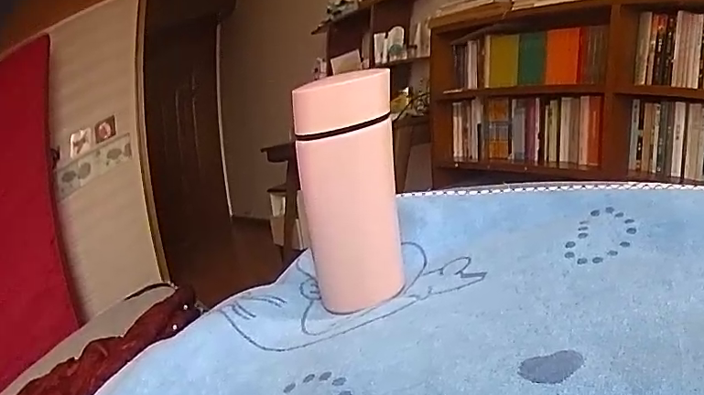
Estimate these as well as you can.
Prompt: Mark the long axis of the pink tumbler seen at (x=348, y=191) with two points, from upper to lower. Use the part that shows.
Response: (x=341, y=74) and (x=366, y=308)

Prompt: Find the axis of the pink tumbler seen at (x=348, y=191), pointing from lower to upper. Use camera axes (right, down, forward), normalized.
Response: x=-0.17, y=-0.93, z=-0.31

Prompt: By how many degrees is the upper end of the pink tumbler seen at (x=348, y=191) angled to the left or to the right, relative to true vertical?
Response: right by 1°

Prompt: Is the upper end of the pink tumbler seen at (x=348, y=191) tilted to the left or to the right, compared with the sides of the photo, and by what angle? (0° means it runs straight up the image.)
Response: left by 6°

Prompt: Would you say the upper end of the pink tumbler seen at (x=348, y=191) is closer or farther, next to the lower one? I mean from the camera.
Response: closer

